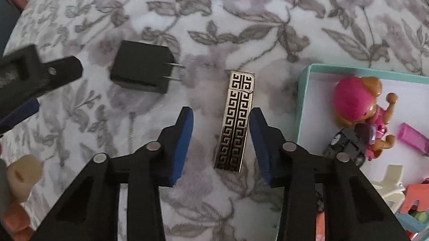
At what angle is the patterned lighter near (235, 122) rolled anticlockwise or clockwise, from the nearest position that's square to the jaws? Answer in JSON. {"direction": "clockwise", "degrees": 12}
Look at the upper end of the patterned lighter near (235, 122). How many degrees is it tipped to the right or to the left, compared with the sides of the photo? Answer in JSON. {"direction": "right", "degrees": 9}
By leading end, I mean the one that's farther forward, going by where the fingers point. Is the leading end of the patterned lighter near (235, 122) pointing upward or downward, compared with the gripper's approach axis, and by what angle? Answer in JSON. {"direction": "up", "degrees": 53}
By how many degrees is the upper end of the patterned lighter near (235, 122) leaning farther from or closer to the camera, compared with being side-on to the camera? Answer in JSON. {"direction": "farther", "degrees": 5}
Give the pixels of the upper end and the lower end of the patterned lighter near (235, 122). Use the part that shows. (243, 72) and (227, 171)
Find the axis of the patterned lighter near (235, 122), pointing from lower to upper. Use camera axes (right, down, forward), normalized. [0.18, -0.98, 0.07]
